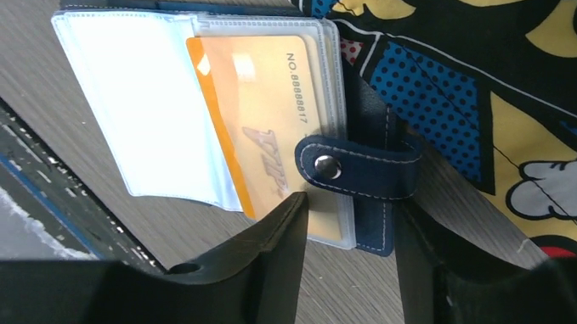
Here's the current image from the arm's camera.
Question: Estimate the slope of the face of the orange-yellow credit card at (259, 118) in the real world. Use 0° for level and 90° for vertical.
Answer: 2°

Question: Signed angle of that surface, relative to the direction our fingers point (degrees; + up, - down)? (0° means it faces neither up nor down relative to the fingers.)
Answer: 16

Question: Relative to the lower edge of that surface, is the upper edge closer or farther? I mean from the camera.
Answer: closer

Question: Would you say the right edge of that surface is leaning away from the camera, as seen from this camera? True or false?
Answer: false

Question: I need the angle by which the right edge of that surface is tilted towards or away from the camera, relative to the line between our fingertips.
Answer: towards by 23°

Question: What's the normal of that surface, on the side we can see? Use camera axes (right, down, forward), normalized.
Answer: [-0.53, 0.52, -0.67]

